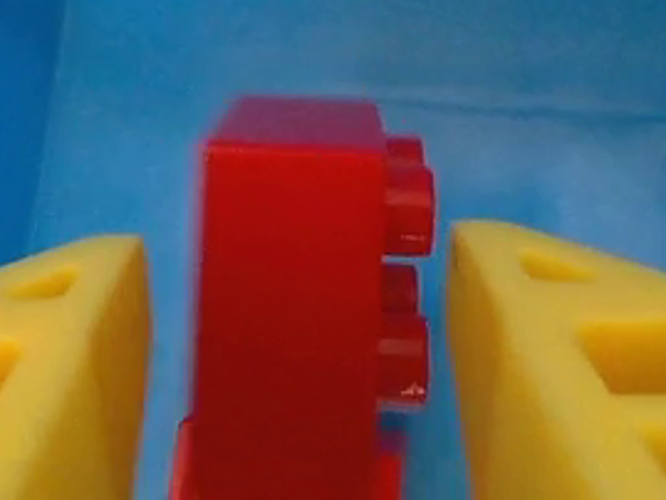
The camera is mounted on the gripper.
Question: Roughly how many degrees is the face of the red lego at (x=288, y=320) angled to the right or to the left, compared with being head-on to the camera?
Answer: 4° left

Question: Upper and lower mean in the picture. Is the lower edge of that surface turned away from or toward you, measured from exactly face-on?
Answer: Away

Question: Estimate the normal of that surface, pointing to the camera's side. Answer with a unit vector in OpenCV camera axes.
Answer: [-0.02, 0.34, -0.94]

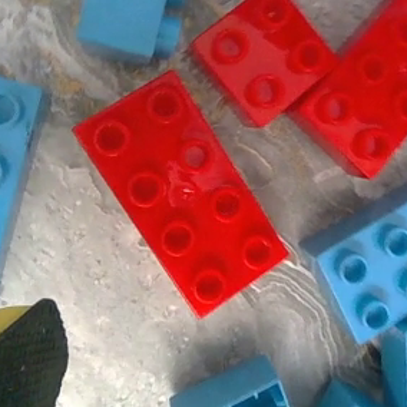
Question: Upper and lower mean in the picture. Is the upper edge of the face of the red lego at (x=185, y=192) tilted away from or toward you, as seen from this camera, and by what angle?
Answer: 7° toward

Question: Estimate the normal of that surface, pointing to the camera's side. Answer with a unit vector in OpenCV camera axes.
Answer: [0.16, 0.14, -0.98]

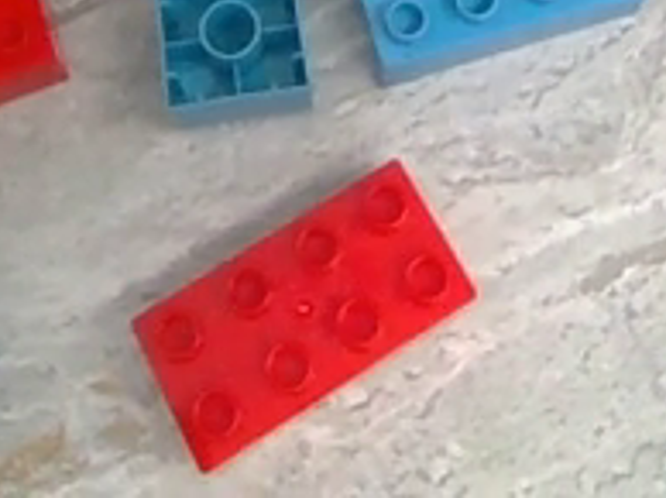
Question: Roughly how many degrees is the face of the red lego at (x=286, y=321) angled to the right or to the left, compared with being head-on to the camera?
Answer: 3° left

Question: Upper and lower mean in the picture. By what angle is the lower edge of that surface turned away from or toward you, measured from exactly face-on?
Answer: 4° toward

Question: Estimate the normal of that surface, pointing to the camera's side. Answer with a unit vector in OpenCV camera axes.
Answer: [-0.01, -0.12, -0.99]

